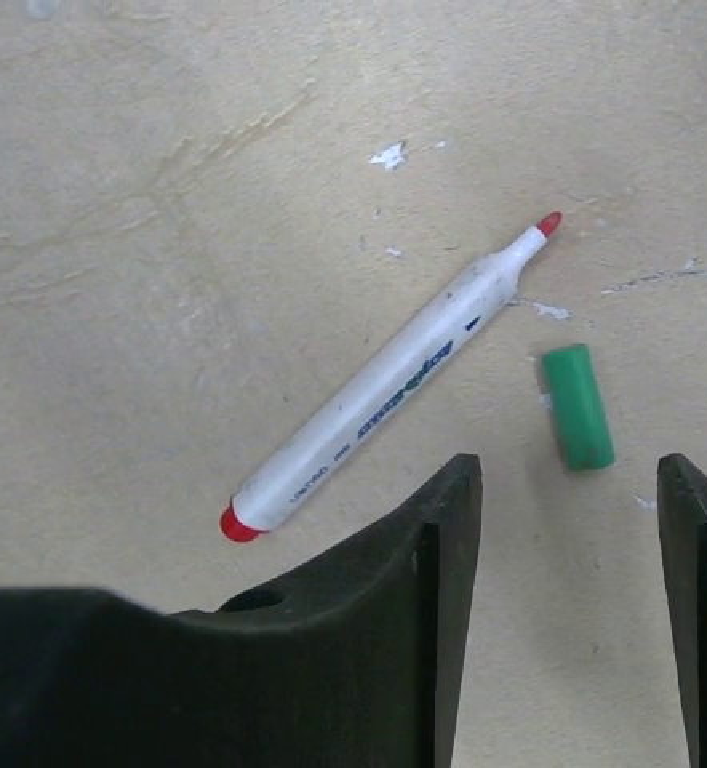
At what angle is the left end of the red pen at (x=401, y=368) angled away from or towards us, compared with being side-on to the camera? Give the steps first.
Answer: Ends: left (x=229, y=539); right (x=559, y=212)
Axis, right to left (right, down, forward): (-0.67, 0.70, 0.25)
Result: 12 degrees away
